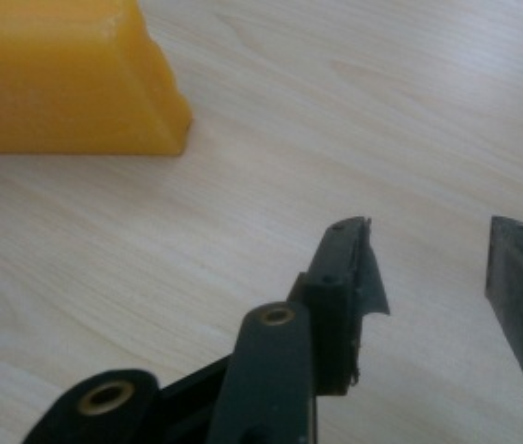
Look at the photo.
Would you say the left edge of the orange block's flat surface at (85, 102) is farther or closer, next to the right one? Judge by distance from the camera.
farther
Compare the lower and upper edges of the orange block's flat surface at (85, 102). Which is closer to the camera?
the upper edge
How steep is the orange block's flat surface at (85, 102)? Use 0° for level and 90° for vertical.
88 degrees
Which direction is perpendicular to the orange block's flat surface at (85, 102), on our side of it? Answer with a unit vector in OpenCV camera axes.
x=-0.09, y=0.87, z=-0.48
